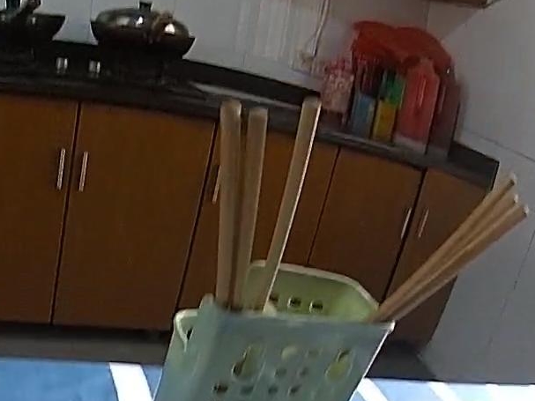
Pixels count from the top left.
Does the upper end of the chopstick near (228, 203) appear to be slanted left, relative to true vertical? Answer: Yes
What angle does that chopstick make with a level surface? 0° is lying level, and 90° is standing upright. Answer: 60 deg
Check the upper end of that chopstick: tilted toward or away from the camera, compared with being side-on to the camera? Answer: Toward
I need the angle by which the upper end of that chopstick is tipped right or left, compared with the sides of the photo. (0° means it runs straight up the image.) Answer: Right by 2 deg
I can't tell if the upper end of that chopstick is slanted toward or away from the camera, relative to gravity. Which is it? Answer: Toward
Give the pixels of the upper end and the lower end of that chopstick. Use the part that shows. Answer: (229, 99) and (222, 307)
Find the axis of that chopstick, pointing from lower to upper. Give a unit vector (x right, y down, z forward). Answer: [0.09, -0.75, -0.66]
